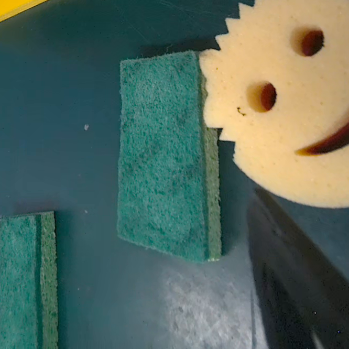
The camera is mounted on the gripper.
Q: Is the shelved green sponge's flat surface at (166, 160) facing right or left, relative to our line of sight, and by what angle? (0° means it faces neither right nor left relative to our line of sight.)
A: Left by 37°
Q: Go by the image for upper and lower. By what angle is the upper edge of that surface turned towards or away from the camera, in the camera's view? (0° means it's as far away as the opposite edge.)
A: Towards the camera by 2°
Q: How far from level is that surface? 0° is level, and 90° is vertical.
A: 2°
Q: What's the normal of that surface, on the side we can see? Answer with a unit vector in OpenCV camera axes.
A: [-0.59, 0.05, -0.80]
